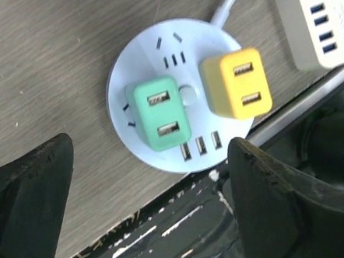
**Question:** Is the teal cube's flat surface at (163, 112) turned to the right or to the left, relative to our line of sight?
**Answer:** right

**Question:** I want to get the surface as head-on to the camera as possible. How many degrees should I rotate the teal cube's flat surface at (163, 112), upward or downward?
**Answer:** turn it up by 5°

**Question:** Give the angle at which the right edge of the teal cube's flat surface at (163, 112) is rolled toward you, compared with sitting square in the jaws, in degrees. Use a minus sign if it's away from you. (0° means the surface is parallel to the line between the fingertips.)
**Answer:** -11

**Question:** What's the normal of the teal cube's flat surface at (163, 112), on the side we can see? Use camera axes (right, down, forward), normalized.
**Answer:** [0.25, 0.13, -0.96]

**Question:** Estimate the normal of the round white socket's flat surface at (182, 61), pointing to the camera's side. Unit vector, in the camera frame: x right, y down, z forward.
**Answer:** [0.22, 0.12, -0.97]

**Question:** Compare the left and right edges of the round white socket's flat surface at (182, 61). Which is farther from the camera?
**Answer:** right

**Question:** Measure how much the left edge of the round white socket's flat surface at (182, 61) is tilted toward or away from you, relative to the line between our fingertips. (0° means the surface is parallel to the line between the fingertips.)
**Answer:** toward by 10°

